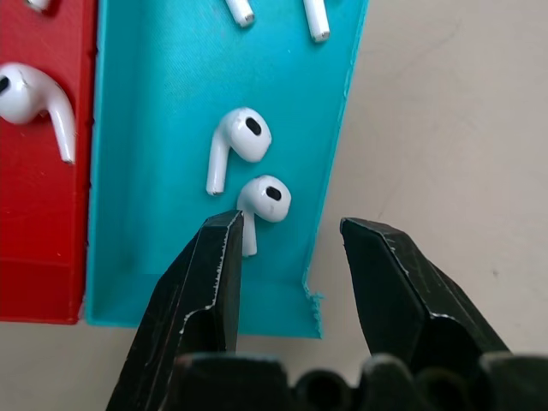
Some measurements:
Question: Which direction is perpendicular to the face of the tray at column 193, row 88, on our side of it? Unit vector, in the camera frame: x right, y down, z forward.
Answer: x=0.13, y=0.24, z=-0.96

